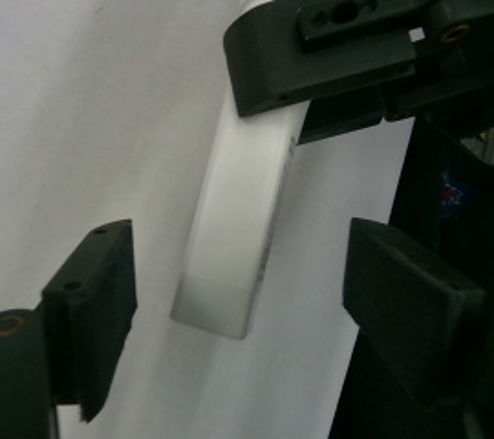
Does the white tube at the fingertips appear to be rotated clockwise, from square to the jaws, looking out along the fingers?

yes

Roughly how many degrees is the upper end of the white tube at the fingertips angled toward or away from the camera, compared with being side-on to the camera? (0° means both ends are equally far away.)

2° away

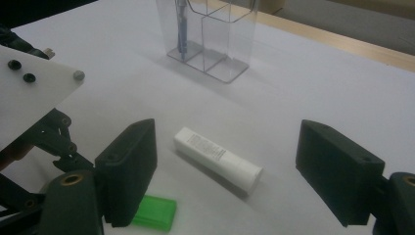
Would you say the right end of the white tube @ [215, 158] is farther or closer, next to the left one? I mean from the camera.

closer

